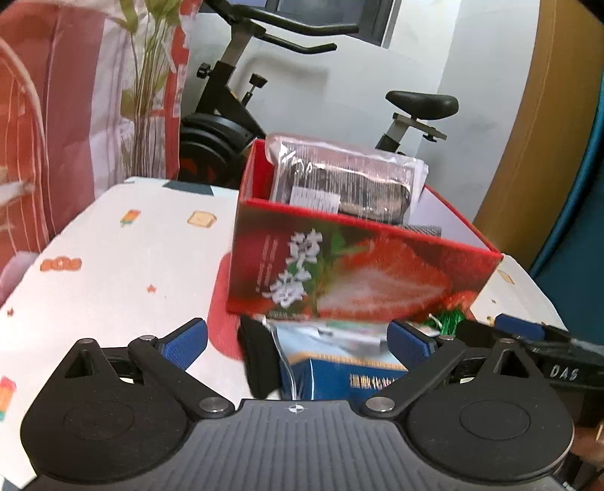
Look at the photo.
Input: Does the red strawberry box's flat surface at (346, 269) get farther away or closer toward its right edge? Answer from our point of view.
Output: farther away
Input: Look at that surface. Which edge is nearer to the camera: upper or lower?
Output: the upper edge
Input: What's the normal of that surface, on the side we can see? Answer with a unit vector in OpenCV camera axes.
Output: (0.09, 0.55, -0.83)
